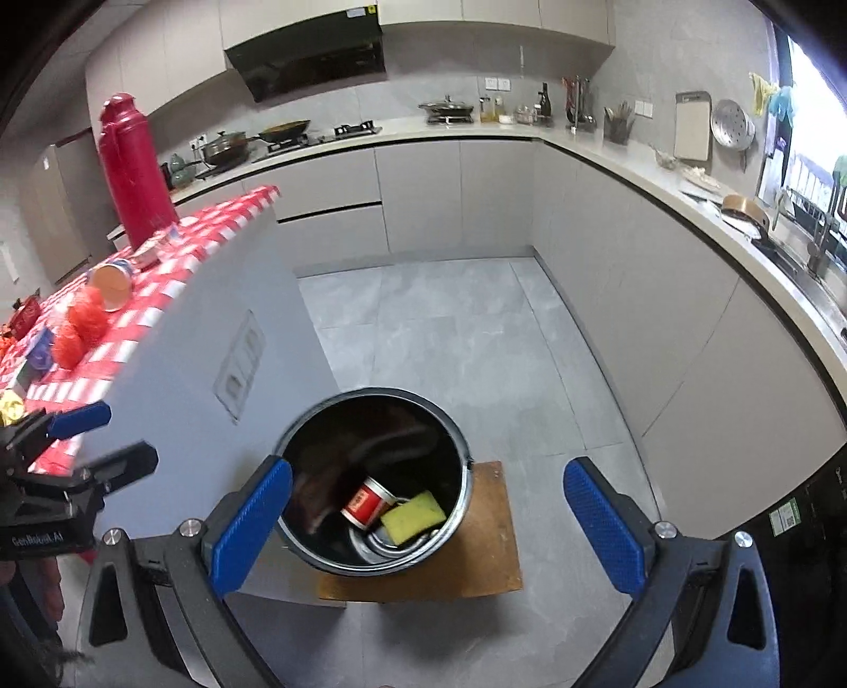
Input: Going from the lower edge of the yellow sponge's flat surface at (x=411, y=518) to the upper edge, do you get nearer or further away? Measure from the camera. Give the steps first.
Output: Normal (right, down, forward): [-0.08, -0.67, -0.74]
Result: Further away
